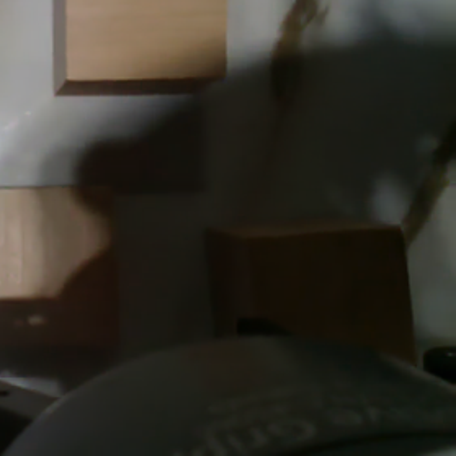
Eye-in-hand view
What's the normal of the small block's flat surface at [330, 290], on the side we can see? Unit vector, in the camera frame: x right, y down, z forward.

x=0.28, y=0.10, z=-0.96

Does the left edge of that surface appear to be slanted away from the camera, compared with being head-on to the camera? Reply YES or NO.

NO

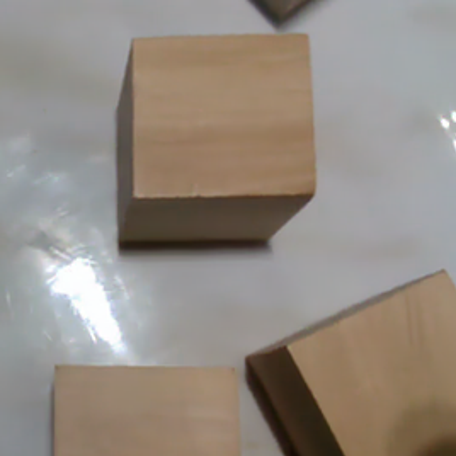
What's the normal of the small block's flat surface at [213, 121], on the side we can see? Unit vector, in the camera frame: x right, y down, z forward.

x=0.21, y=-0.22, z=-0.95

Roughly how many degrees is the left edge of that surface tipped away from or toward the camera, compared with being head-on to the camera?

toward by 11°

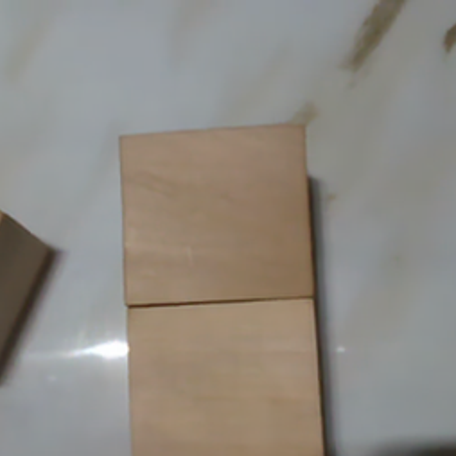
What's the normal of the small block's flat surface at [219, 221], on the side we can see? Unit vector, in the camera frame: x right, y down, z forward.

x=-0.02, y=-0.21, z=-0.98

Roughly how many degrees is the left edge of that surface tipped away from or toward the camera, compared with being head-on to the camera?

away by 2°

